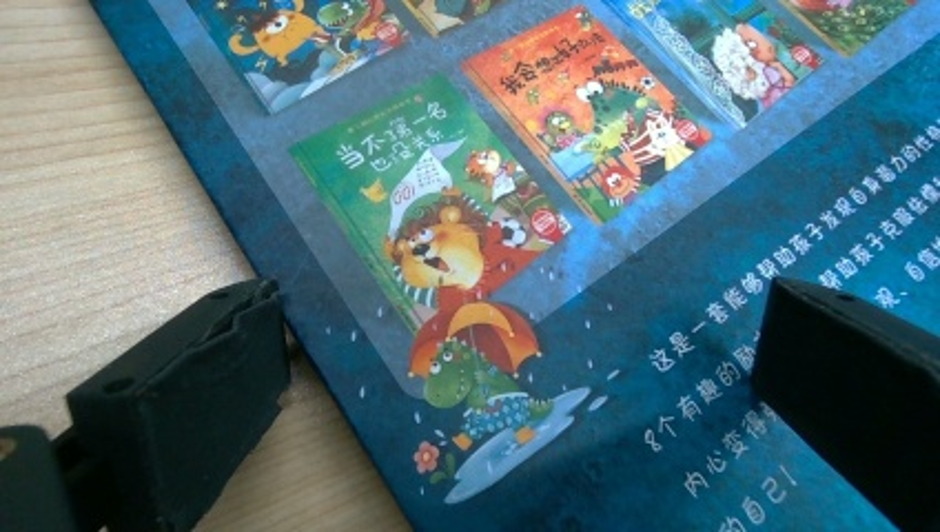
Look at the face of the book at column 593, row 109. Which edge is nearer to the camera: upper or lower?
lower
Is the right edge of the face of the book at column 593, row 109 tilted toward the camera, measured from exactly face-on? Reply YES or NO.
NO
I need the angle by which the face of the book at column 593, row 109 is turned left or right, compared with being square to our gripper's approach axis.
7 degrees right
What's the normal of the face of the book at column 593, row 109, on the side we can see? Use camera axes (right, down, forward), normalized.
(0.09, -0.34, -0.94)
